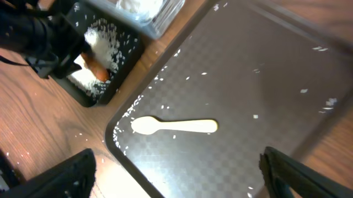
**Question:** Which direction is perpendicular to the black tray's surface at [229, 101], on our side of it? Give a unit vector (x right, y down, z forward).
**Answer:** [-0.25, -0.15, -0.96]

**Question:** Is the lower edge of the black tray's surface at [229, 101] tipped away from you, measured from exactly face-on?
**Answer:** Nope

